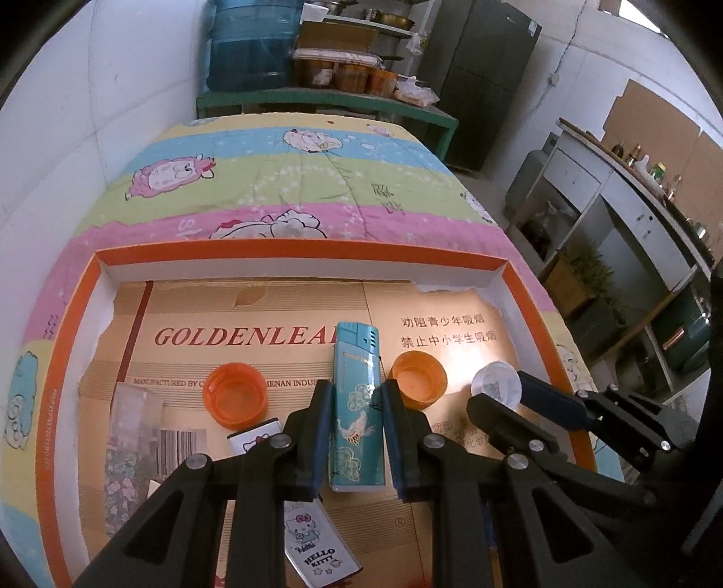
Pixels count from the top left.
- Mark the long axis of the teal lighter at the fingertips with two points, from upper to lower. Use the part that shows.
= (358, 322) and (358, 492)
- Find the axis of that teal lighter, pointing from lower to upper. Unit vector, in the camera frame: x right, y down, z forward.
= (-0.01, -0.77, 0.64)
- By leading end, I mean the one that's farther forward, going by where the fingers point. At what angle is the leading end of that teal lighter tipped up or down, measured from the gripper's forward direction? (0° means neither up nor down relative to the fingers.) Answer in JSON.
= {"direction": "up", "degrees": 40}
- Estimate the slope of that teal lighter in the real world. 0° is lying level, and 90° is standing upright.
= 2°
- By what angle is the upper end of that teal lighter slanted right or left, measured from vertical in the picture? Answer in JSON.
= {"direction": "none", "degrees": 0}
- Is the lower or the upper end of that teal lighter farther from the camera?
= upper
